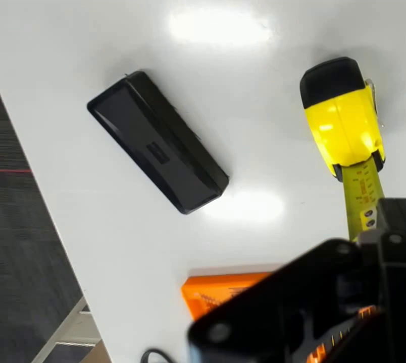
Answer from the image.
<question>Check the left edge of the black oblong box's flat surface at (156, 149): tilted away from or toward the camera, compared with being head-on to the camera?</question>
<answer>Away.</answer>
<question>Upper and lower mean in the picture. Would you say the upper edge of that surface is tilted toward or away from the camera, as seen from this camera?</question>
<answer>Toward.</answer>
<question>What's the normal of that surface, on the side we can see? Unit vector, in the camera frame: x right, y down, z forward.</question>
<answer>x=-0.28, y=0.45, z=-0.85</answer>
